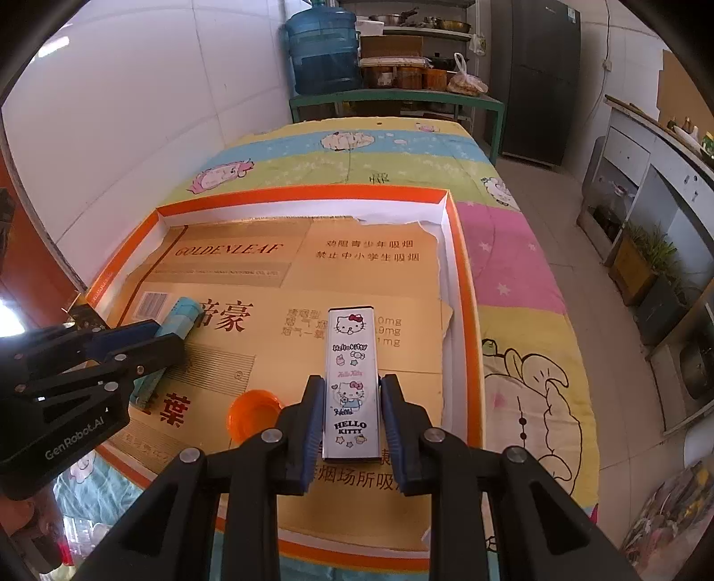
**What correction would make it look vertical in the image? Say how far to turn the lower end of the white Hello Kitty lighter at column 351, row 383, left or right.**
Turn it 2 degrees left

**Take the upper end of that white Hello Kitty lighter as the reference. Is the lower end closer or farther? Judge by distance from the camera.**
Closer

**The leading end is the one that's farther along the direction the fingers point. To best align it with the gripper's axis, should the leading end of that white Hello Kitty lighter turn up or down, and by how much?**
Turn it 40 degrees down

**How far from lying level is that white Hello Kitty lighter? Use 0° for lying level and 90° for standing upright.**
2 degrees

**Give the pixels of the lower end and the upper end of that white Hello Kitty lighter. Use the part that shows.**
column 353, row 460 and column 349, row 306

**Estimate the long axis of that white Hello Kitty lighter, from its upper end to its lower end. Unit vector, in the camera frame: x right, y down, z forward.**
[0.04, 0.77, -0.63]

